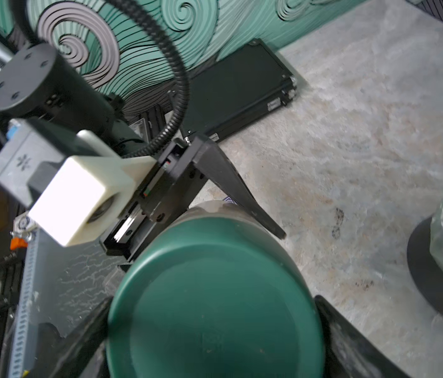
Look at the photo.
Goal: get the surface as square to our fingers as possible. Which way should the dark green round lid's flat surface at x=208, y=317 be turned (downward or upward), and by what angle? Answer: turn it 23 degrees down
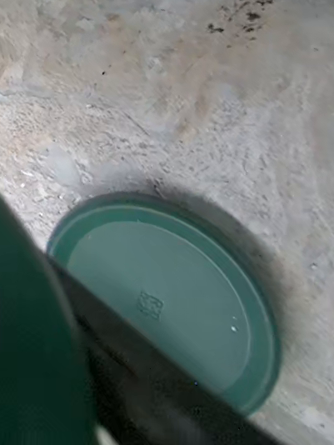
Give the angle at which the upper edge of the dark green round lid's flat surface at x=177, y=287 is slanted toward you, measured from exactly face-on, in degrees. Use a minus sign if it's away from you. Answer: 13
